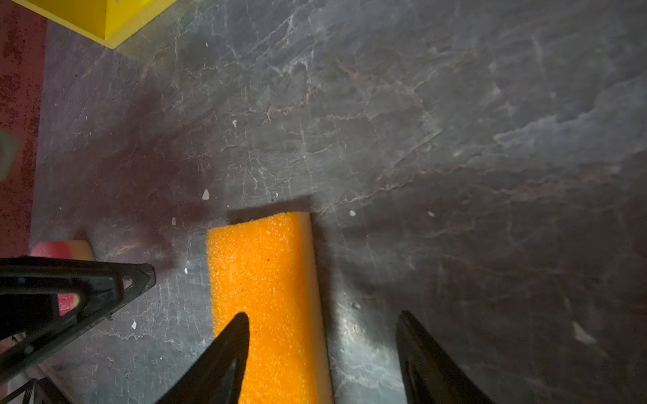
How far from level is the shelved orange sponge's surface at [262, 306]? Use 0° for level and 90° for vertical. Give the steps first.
Normal (right, down, forward): x=-0.48, y=-0.05, z=-0.88
Up: x=-0.46, y=-0.04, z=-0.89
Result: 1°
